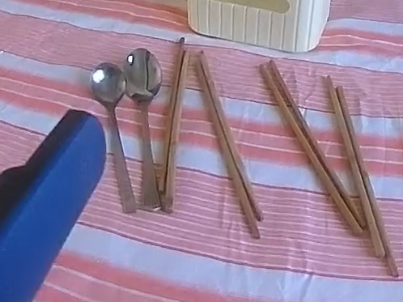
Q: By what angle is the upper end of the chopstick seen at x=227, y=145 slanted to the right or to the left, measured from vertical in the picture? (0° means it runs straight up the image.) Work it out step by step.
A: Ends: upper x=198, y=51; lower x=260, y=236
Result: 19° to the left
